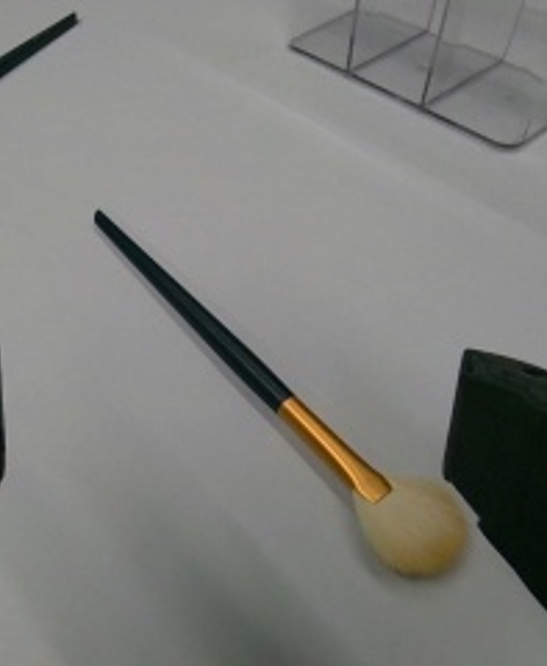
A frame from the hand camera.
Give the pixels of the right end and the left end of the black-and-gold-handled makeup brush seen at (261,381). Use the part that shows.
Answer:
(450,567) and (94,216)
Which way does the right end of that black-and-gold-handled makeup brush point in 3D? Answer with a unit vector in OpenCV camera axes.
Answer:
(0.65, 0.59, -0.47)
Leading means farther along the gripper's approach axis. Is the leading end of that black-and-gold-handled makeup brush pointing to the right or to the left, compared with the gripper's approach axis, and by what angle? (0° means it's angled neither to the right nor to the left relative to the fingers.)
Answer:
37° left
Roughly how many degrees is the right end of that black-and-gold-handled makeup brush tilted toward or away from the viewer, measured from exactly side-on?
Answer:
30° toward
